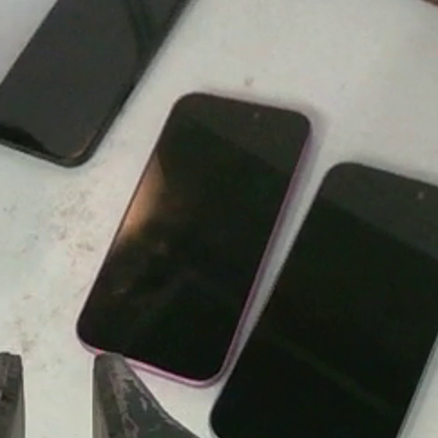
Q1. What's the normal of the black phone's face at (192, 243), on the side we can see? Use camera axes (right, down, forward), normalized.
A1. [-0.07, -0.49, -0.87]

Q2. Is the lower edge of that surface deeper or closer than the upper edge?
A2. closer

